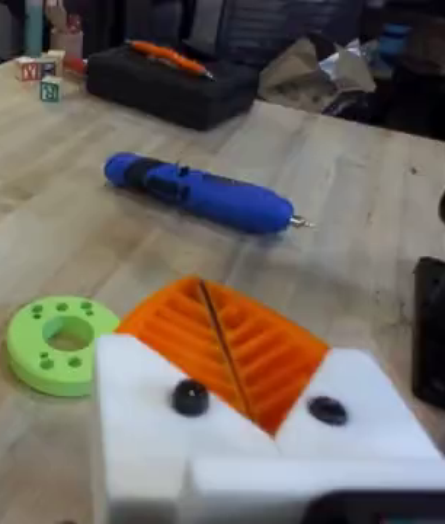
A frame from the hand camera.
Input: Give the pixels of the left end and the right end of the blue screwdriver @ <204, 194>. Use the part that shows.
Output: <106, 162> and <310, 228>
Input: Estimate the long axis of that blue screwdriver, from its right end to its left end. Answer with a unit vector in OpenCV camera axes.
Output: x=-0.92, y=-0.36, z=0.16
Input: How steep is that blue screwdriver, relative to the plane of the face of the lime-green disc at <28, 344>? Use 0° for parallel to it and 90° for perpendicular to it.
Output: 1°.
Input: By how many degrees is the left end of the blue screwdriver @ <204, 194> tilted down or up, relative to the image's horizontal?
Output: Up by 18°.
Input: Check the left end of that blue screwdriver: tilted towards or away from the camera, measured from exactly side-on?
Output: Away.
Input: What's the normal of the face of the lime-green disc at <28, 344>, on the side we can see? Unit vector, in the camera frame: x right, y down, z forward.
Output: x=0.23, y=-0.80, z=-0.55
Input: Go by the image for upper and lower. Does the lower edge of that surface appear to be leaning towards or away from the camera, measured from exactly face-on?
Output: Towards.
